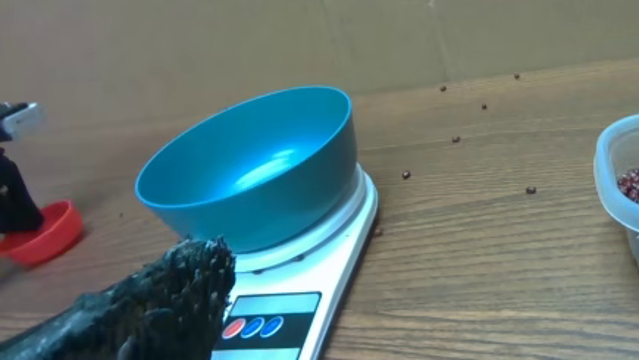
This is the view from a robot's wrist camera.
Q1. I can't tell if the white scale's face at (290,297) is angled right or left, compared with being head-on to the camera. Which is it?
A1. left

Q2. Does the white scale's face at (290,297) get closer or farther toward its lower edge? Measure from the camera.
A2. closer

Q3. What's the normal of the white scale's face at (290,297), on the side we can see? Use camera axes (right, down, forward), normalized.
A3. [-0.36, -0.74, -0.56]

